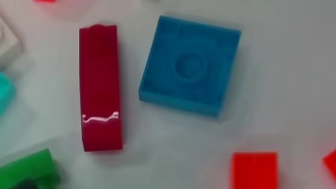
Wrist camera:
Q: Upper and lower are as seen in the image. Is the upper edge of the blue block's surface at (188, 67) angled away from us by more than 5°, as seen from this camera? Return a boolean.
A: True
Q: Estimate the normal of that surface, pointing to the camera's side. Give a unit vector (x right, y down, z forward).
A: [0.02, -0.38, -0.93]
